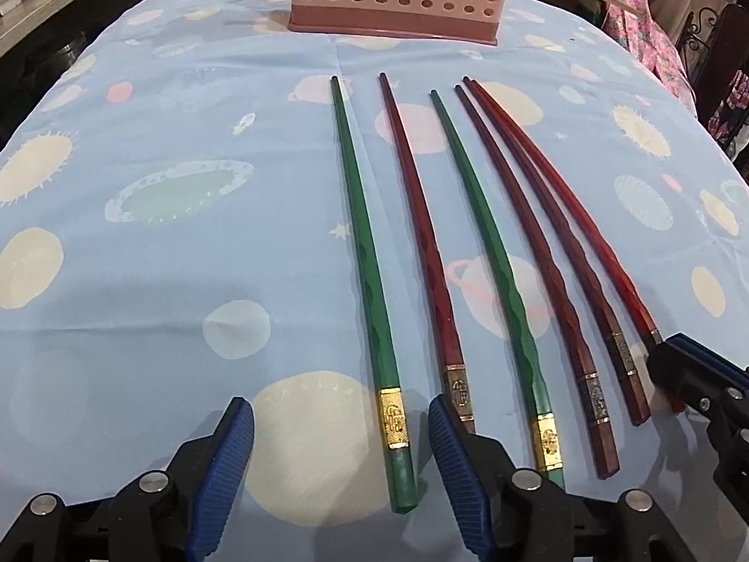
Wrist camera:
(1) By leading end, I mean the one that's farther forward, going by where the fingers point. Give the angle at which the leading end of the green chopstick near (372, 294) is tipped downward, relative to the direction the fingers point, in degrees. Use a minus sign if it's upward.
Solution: -44
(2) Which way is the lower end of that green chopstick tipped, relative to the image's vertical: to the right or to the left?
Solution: To the right.
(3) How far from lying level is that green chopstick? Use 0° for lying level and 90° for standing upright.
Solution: 0°.
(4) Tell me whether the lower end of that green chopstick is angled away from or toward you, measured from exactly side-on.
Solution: Toward me.
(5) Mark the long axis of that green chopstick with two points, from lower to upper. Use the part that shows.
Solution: (404, 512) and (333, 77)
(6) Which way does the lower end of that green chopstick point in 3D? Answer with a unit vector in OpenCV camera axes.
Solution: [0.14, 0.83, -0.53]
